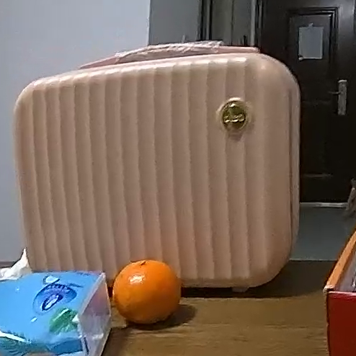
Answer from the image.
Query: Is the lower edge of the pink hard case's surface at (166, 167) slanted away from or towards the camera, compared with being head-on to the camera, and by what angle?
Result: Away by 7 deg
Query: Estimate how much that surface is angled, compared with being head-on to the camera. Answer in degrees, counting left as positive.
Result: 20
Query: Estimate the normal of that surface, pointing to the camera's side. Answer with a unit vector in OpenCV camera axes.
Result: [-0.31, 0.13, -0.94]
